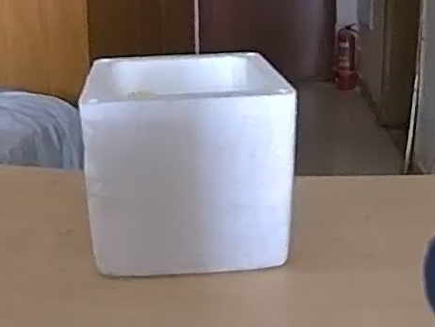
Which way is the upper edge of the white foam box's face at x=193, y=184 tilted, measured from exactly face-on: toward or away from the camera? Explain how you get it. Normal (right, down, forward): x=0.08, y=0.36, z=-0.93
Result: toward
